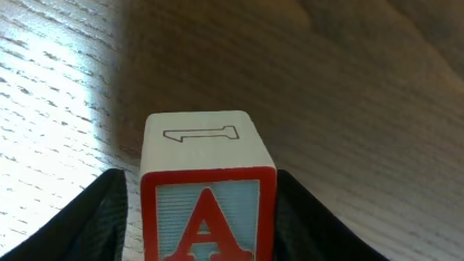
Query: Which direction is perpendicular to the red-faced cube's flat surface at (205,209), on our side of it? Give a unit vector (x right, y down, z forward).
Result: (0.19, 0.34, -0.92)
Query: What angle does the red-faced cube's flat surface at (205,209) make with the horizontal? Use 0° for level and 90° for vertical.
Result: 6 deg.
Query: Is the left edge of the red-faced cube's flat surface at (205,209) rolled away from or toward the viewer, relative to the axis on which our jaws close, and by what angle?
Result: Toward the viewer by 5 deg.
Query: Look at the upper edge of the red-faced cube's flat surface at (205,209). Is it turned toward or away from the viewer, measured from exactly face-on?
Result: Toward the viewer.
